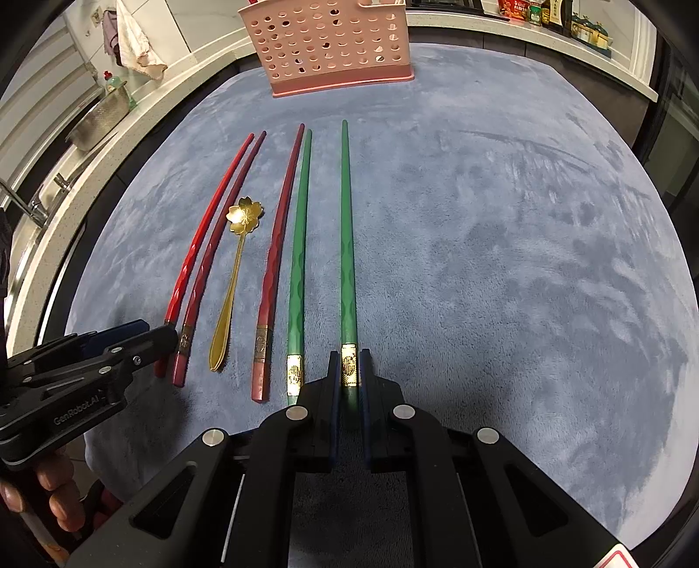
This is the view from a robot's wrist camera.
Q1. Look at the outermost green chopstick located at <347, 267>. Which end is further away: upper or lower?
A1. Upper.

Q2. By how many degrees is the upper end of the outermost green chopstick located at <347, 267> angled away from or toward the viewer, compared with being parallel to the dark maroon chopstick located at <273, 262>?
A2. 0 deg.

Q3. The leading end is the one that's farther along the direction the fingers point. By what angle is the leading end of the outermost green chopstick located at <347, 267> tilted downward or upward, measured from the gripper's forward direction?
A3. Up by 49 deg.

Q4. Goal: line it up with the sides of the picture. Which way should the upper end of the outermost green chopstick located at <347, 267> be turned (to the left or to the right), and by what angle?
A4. Turn it right by 1 deg.

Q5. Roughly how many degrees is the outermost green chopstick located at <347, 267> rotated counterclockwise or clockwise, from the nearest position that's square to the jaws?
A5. CCW by 2 deg.

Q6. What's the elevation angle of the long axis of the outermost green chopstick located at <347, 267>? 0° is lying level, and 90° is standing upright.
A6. 1 deg.

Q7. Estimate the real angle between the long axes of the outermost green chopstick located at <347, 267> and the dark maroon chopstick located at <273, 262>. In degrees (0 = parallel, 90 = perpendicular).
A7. 1 deg.

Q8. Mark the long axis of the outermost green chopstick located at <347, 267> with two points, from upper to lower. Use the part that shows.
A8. <344, 120> and <350, 414>

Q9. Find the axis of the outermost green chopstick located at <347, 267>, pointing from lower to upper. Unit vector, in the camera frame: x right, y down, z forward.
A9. x=-0.02, y=-0.88, z=0.47

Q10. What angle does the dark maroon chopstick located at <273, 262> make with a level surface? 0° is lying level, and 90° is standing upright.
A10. 1 deg.

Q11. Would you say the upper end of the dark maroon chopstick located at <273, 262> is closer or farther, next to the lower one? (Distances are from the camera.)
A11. Farther.

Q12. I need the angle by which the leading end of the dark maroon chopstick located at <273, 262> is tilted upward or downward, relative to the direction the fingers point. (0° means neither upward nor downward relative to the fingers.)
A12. Up by 49 deg.

